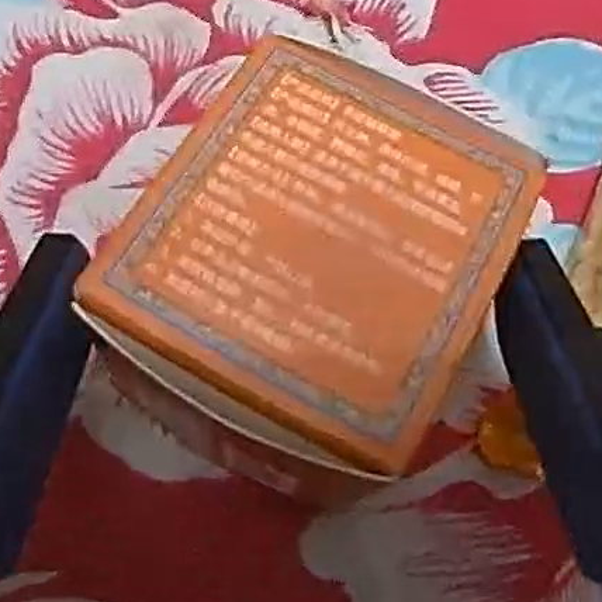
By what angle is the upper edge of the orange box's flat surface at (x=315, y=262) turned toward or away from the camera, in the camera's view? away from the camera by 22°
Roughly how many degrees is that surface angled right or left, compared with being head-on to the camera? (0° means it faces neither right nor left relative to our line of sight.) right by 6°
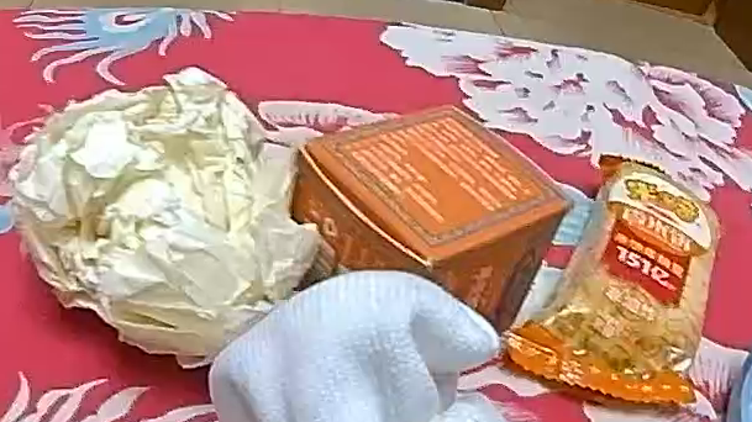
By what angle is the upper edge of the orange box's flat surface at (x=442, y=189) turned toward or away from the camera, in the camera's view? away from the camera by 52°
